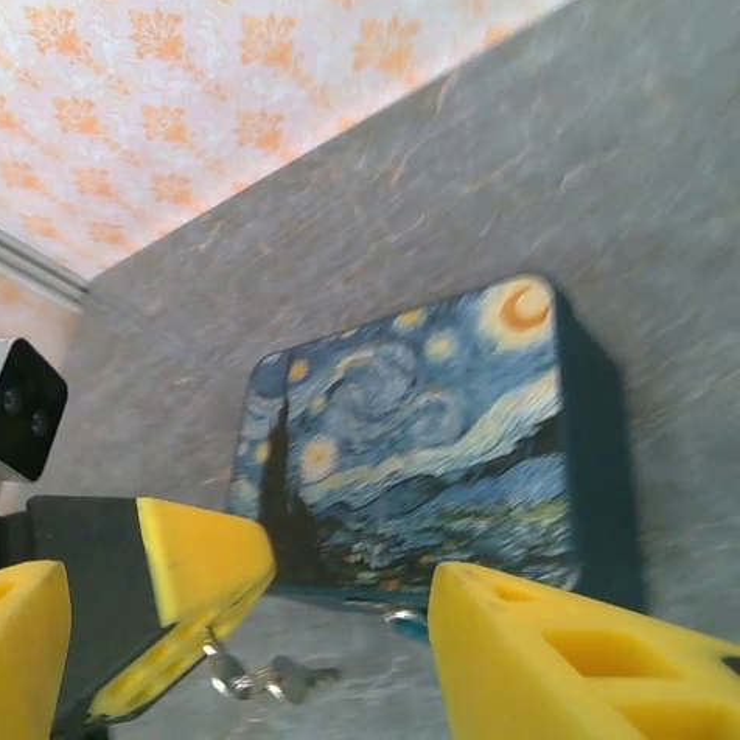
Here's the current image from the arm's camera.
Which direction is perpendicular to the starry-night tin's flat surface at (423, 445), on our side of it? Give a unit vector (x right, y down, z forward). (-0.59, -0.40, -0.70)
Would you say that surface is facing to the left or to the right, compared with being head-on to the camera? to the left
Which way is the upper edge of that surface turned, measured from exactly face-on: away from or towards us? away from us
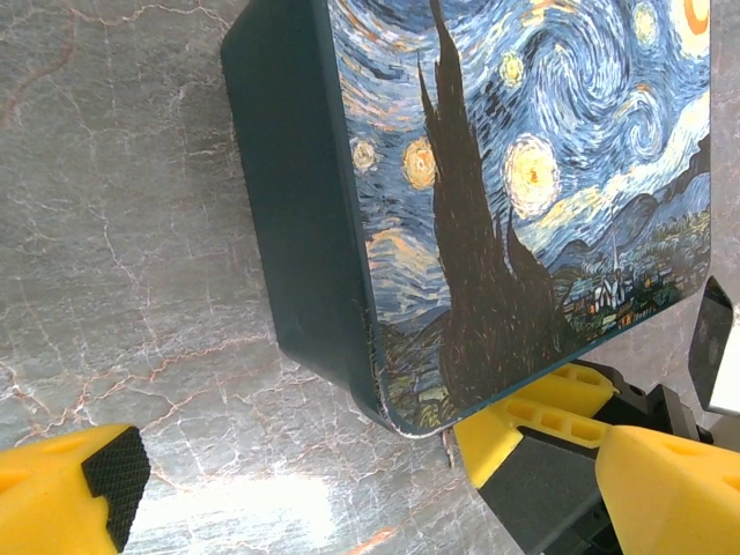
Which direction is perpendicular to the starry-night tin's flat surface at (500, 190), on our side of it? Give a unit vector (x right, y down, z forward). (0.53, 0.08, -0.84)
